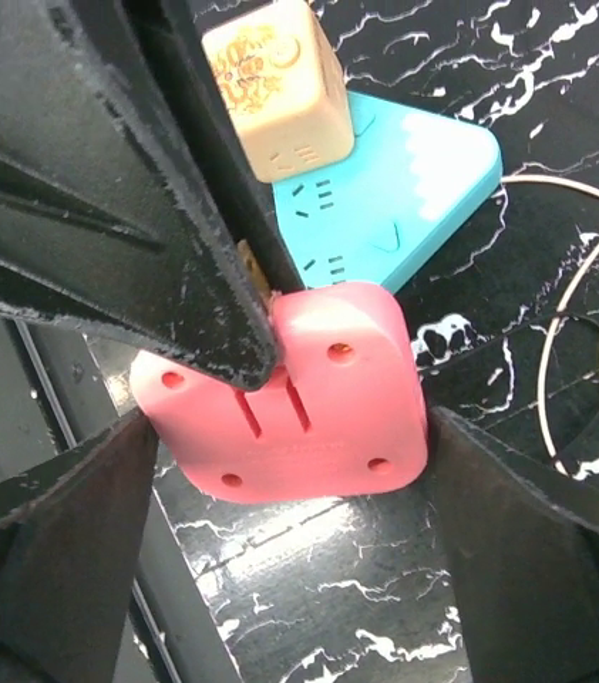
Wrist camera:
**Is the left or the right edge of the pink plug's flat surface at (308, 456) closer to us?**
Right.

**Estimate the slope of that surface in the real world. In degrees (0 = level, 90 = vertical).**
45 deg.

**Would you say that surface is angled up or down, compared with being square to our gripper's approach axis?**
Up.

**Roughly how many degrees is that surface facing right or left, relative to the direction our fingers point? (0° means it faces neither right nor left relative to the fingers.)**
8 deg left.

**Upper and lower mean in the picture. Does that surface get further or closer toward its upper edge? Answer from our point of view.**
Closer.

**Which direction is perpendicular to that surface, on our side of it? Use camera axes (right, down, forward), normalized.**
[-0.13, 0.61, -0.78]

